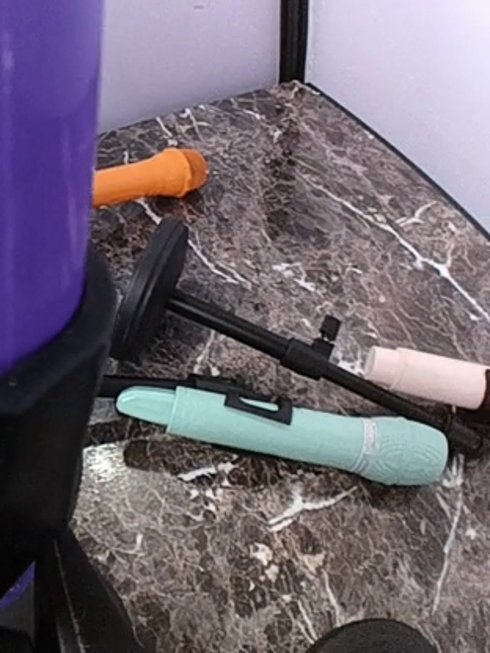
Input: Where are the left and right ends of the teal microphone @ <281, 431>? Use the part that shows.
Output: <118, 396> and <447, 461>
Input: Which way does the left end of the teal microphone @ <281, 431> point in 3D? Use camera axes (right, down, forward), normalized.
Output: (-0.97, -0.19, -0.11)
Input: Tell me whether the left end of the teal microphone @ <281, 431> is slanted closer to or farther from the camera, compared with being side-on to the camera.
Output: Closer
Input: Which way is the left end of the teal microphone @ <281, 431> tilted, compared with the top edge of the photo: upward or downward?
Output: Up
